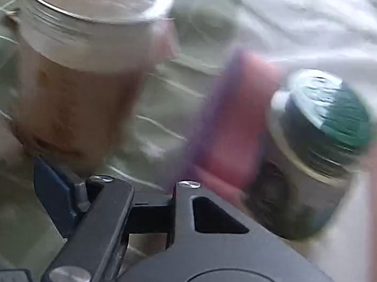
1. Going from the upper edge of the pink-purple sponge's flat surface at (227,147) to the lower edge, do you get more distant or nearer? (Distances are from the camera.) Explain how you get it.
Normal (right, down, forward): x=0.31, y=-0.37, z=-0.88
Result: nearer
